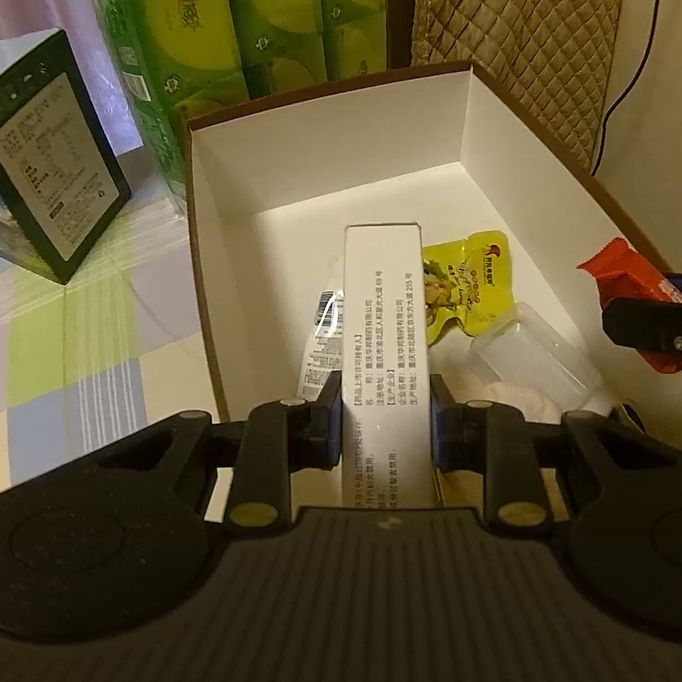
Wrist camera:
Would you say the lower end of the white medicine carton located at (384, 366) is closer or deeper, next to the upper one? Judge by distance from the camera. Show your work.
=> Ends: lower (387, 508); upper (381, 223)
Axis, upper to lower (right, down, forward): x=-0.01, y=0.96, z=-0.29
Result: closer
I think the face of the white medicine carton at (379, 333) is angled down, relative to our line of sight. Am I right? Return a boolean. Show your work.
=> Normal (right, down, forward): x=-0.11, y=-0.30, z=-0.95
Result: false
